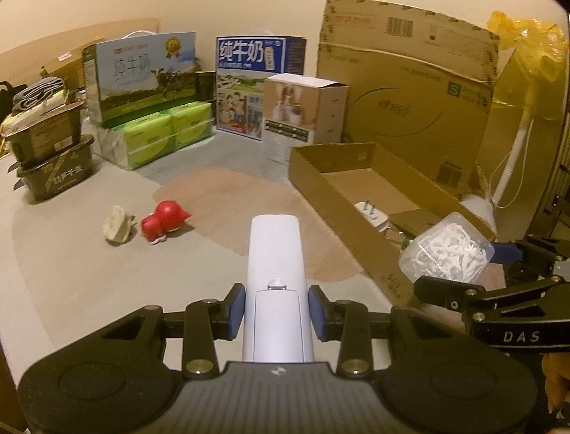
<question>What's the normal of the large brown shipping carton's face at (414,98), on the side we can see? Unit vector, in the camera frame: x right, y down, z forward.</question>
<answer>[-0.52, 0.45, -0.72]</answer>
